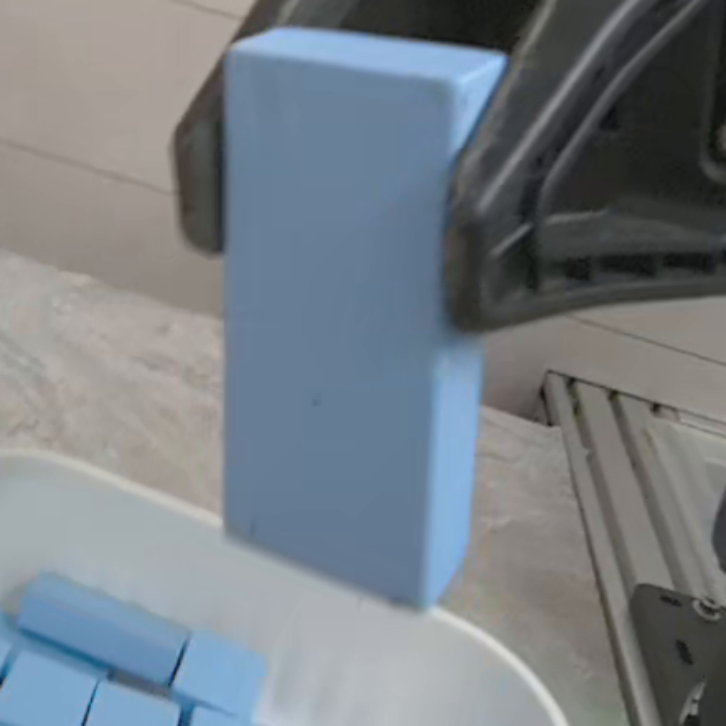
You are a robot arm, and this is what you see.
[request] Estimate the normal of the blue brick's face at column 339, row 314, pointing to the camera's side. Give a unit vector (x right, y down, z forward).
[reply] x=-0.39, y=0.37, z=-0.84
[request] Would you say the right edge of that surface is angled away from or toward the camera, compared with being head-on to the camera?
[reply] Toward
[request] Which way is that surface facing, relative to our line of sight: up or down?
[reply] Down
